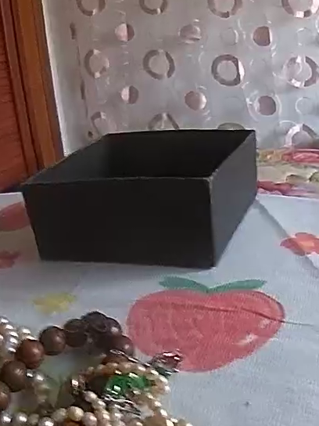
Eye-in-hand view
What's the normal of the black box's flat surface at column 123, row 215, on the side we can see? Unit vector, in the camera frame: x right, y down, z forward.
[-0.36, 0.39, -0.85]
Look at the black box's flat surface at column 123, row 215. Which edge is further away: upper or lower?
lower
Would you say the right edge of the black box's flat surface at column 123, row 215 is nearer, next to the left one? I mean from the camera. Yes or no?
yes
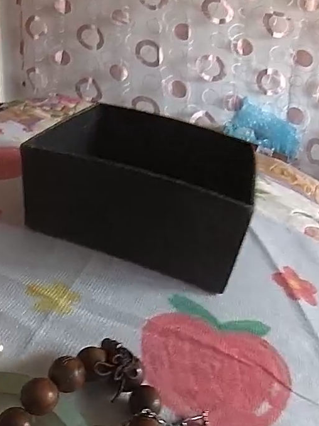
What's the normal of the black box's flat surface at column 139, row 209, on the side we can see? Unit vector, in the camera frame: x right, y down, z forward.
[-0.24, 0.43, -0.87]
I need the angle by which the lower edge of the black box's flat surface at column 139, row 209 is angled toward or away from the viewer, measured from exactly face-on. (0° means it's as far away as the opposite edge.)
26° away
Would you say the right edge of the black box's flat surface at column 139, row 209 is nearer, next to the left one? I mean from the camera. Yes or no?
yes
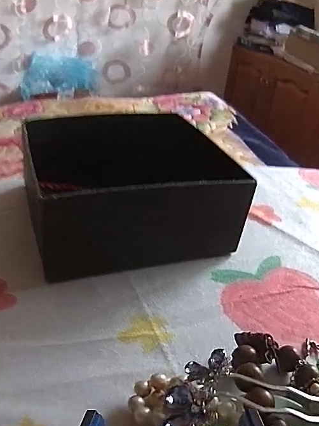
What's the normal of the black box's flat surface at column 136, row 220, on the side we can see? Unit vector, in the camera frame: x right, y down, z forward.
[0.36, 0.54, -0.76]
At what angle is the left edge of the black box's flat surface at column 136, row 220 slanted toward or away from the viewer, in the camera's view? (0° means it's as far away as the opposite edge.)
22° toward
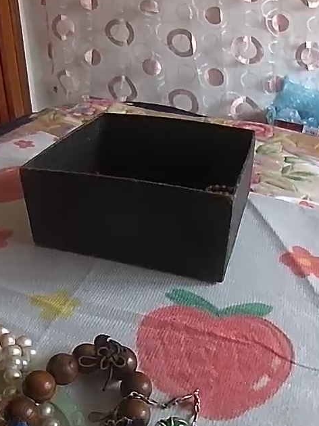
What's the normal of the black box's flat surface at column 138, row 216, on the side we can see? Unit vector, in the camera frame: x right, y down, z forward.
[-0.30, 0.46, -0.84]
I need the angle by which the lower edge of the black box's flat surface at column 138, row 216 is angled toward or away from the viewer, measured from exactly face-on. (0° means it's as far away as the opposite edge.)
30° away
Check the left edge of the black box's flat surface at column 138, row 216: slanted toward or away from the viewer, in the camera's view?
away
